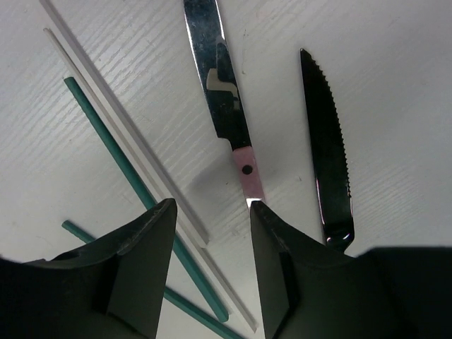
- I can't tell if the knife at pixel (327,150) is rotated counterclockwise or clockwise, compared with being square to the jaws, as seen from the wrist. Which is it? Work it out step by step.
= Ends: upper (310,47); lower (342,251)
Axis, lower to upper (right, down, forward): x=-0.27, y=-0.90, z=-0.35
Fingers: x=0.00, y=-0.76, z=0.65
Result: Counterclockwise.
